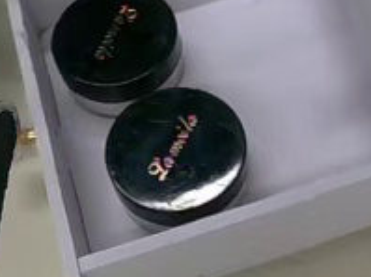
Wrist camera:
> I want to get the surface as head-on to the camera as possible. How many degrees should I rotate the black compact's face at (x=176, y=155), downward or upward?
Turn it 24 deg downward
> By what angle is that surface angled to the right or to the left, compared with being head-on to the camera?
7 deg to the left
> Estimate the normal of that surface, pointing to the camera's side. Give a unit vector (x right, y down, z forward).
[-0.10, -0.43, -0.90]
